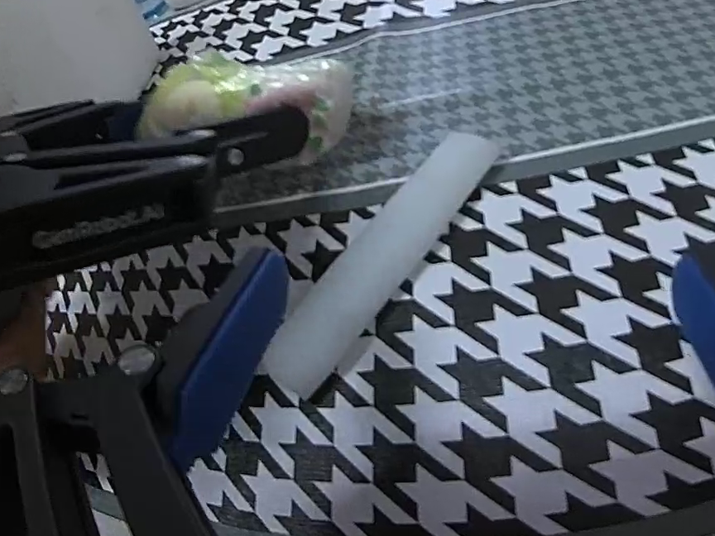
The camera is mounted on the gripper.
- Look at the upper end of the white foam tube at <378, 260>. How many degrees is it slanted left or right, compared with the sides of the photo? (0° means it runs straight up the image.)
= right by 38 deg
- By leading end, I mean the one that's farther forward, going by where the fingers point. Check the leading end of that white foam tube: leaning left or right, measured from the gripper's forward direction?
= right
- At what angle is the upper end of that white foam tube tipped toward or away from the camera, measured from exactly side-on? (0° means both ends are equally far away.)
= away by 15 deg
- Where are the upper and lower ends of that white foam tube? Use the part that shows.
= <479, 132> and <279, 387>
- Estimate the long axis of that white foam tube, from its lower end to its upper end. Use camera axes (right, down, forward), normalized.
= (0.61, -0.77, 0.19)
